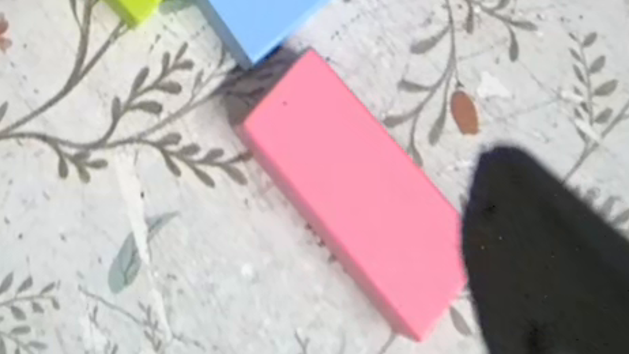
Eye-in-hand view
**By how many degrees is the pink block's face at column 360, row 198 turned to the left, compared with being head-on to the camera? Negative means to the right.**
-18

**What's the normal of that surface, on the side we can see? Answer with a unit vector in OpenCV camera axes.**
(0.28, -0.03, -0.96)

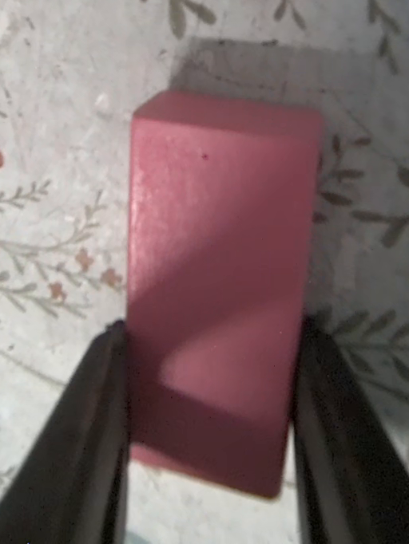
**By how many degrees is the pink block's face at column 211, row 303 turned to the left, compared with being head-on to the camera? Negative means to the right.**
13

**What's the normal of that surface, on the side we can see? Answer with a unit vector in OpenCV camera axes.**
(-0.21, 0.50, -0.84)

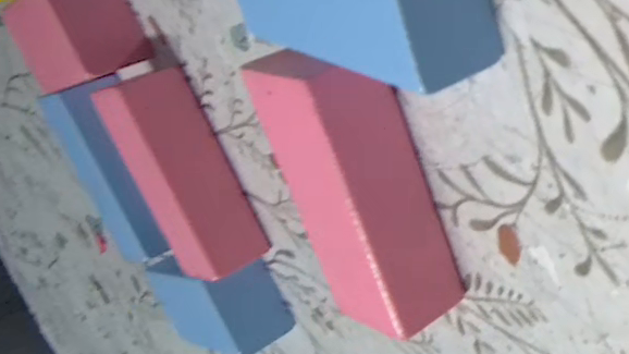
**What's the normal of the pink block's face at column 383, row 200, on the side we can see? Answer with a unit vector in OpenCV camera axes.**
(0.39, 0.18, -0.90)

